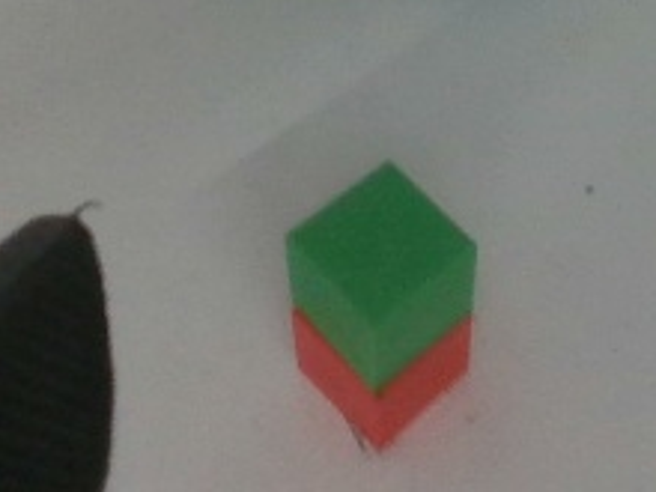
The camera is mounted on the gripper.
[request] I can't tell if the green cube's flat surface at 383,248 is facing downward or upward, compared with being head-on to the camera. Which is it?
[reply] upward
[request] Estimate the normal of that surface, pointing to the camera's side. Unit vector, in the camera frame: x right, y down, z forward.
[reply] (-0.01, -0.47, -0.88)
